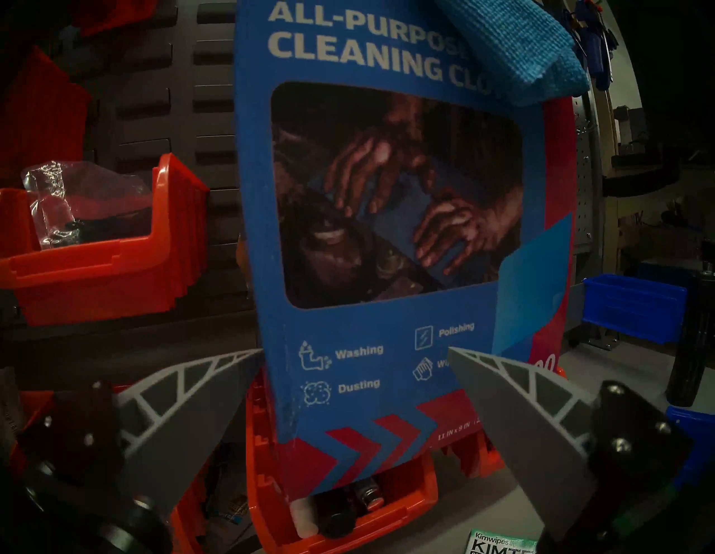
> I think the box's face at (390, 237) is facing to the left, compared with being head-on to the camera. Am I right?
No.
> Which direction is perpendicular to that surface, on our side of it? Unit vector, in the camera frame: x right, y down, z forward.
(0.38, 0.18, -0.91)
